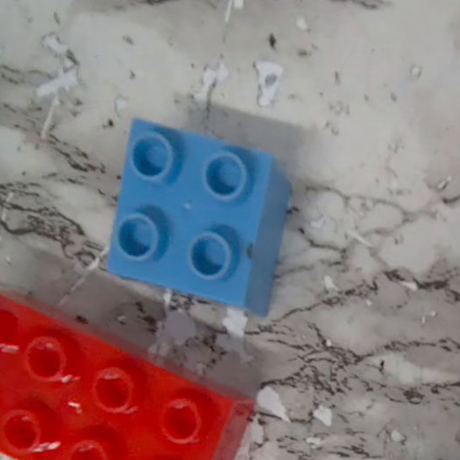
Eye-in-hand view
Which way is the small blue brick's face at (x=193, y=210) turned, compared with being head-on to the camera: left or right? left
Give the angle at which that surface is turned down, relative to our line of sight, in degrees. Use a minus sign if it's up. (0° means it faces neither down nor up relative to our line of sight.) -17
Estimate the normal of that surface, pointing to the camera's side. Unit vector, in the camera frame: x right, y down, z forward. (-0.29, -0.25, -0.92)
